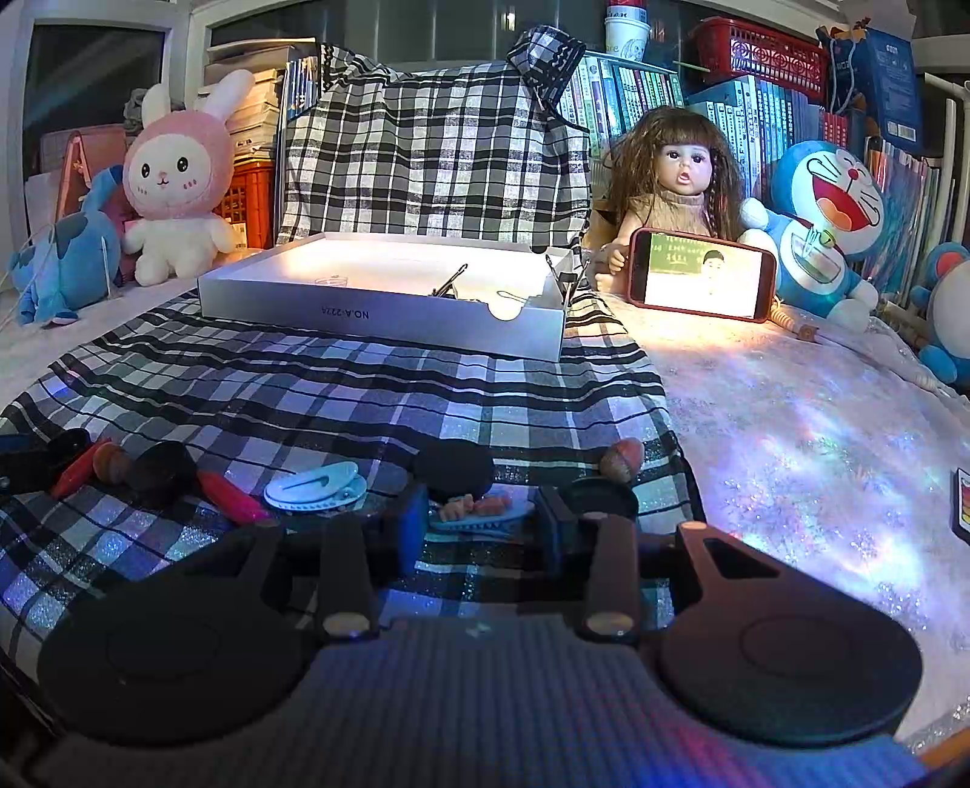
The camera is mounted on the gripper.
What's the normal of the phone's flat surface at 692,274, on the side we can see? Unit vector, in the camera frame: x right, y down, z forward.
x=-0.09, y=0.31, z=-0.95
